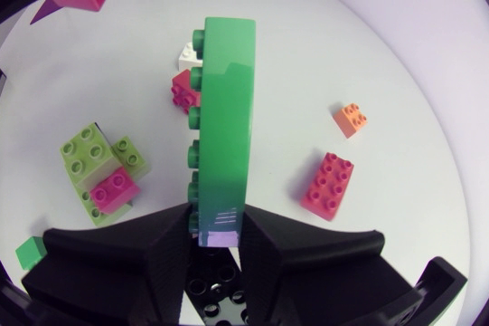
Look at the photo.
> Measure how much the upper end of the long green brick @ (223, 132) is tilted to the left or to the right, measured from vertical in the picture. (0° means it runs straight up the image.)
right by 3°
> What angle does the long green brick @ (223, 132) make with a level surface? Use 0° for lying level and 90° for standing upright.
39°
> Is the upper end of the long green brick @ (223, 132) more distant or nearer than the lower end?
nearer
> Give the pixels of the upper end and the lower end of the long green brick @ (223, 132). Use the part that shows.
(227, 17) and (217, 246)
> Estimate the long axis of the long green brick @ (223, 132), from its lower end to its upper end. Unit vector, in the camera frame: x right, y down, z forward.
(0.08, -0.94, -0.32)
